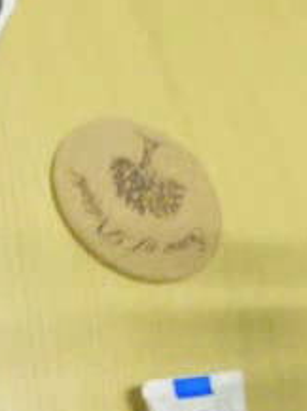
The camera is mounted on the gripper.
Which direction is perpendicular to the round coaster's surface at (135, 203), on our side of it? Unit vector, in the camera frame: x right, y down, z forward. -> [0.52, -0.47, -0.72]
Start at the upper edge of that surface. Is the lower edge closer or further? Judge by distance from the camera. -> closer
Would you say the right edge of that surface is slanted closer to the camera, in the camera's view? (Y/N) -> N
